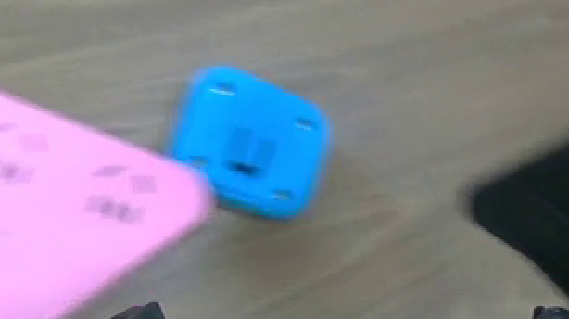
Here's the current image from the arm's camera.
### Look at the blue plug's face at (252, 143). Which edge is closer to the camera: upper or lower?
The lower edge.

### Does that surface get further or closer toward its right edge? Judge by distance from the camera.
Further.

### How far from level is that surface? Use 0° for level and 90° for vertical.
0°.

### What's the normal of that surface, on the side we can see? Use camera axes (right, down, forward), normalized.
[0.34, -0.20, -0.92]

